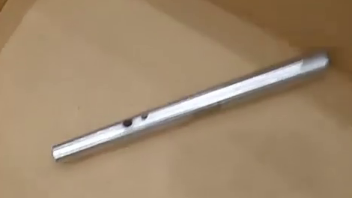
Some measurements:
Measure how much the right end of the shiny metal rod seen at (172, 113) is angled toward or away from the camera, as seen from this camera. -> 1° away from the camera
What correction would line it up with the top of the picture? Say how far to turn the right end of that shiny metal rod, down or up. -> turn it 19° down
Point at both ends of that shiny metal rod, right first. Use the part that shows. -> (329, 59) and (52, 155)
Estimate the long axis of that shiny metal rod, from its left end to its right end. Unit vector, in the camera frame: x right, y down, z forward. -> (0.95, -0.32, 0.03)
